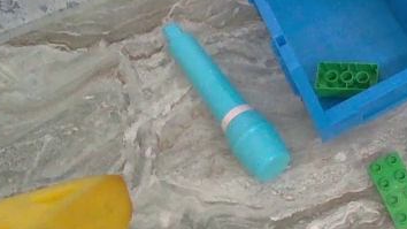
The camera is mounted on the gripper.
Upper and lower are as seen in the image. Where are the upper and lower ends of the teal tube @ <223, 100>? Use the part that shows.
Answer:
<167, 23> and <279, 175>
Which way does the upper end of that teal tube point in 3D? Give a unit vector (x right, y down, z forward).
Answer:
(-0.44, -0.65, 0.62)
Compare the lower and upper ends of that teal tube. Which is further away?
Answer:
Upper.
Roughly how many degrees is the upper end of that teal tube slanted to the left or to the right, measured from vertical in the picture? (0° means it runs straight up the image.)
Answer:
Left by 37°.
